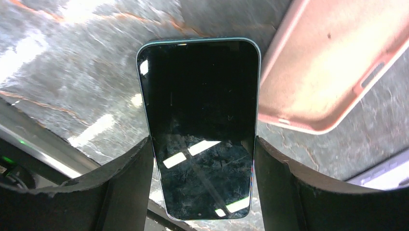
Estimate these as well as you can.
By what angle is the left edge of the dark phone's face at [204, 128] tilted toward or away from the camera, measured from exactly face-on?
away by 1 degree
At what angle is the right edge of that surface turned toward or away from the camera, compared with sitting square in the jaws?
0 degrees
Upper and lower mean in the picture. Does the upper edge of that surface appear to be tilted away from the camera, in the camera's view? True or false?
false
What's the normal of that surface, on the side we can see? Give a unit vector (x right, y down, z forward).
(-0.01, 0.44, -0.90)
